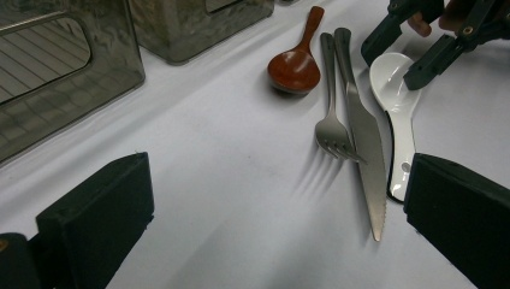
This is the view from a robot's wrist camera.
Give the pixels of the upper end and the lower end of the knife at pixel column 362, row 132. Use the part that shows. column 336, row 29 and column 388, row 239
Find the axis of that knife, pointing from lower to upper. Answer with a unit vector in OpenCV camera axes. (0.08, -0.76, 0.65)
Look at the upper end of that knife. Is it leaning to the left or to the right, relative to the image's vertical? left
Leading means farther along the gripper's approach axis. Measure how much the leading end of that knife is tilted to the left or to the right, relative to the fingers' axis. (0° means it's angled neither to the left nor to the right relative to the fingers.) right by 6°
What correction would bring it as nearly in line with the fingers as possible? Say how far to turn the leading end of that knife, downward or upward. turn it down by 32°
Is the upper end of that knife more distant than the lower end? yep
